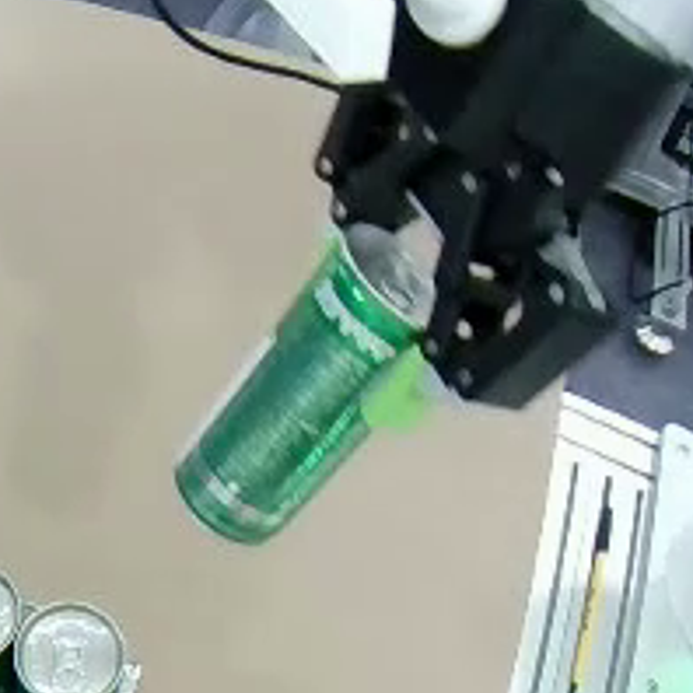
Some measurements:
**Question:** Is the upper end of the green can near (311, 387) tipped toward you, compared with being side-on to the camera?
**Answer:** yes

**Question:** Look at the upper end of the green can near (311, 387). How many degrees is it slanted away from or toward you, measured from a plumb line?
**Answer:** away from me by 24°

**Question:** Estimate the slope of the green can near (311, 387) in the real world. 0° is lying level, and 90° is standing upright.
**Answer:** 64°

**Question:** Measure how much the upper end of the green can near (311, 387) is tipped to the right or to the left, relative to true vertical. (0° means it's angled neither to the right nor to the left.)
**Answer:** to the right by 13°

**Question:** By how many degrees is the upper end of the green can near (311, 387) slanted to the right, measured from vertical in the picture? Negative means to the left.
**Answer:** 34

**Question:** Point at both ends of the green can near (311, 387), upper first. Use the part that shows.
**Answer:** (405, 244) and (213, 529)

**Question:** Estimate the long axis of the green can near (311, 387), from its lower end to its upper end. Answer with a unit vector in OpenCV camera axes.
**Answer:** x=0.50, y=-0.71, z=-0.49

